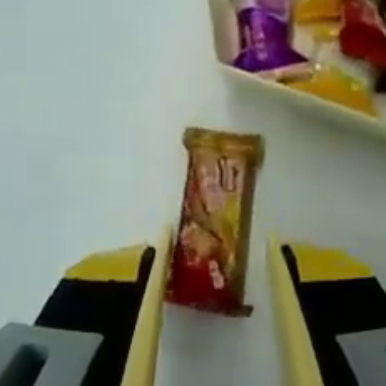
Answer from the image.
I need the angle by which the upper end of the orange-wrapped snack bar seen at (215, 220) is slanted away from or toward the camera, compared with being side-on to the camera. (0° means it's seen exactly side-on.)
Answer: 16° away from the camera
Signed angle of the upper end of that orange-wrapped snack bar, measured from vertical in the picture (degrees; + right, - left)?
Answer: 9
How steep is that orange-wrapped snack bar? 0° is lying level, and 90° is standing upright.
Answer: 1°
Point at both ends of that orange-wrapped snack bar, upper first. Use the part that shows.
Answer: (228, 130) and (200, 310)
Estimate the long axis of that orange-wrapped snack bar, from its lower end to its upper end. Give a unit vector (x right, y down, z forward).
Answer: (0.17, -0.93, 0.31)
